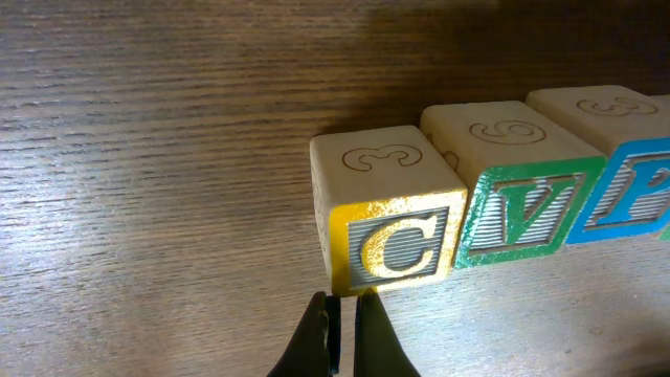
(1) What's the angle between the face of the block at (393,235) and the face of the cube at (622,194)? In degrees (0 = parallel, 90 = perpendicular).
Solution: 2°
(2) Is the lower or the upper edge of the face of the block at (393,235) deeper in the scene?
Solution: The lower edge
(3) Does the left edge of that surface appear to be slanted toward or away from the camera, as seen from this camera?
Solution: Toward the camera
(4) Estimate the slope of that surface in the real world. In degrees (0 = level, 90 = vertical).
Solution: 3°
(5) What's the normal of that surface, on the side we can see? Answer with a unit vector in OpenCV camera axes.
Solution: [0.13, 0.56, -0.82]
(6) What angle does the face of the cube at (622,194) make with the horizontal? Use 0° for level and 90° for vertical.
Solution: 2°
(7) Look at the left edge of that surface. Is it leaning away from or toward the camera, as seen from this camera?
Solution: Toward the camera
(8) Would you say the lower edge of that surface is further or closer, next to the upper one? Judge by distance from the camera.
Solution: Further
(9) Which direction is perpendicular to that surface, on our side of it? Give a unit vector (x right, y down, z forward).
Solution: [0.17, 0.56, -0.81]
